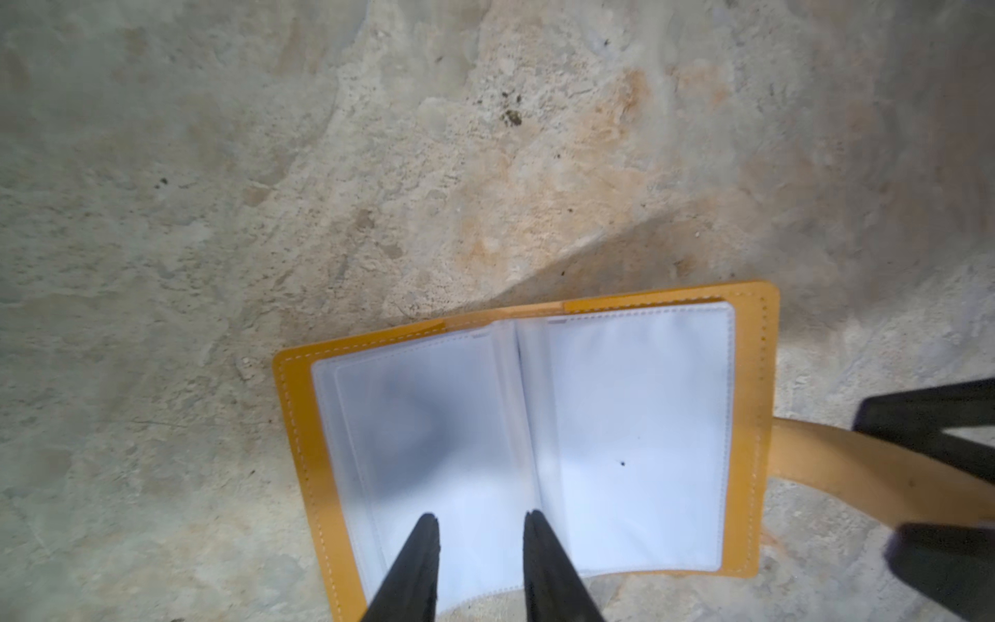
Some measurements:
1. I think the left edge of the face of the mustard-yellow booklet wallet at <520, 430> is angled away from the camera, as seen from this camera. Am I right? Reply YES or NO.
NO
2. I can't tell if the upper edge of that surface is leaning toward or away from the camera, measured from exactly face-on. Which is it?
Toward
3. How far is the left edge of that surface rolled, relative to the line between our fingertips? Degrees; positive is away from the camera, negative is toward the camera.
-4
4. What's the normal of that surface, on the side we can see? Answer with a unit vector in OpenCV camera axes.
(0.11, 0.15, -0.98)
